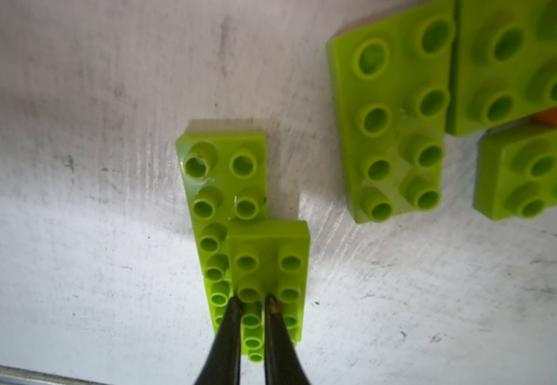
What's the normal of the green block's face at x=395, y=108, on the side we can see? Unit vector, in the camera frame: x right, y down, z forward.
x=0.12, y=0.42, z=-0.90
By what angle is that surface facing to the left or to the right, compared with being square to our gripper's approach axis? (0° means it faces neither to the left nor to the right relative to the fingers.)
1° to the right.
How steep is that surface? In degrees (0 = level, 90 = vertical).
2°.
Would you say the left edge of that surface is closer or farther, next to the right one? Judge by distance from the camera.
Closer.
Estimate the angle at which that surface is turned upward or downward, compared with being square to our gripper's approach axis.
2° upward.
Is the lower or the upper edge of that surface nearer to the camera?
The upper edge.
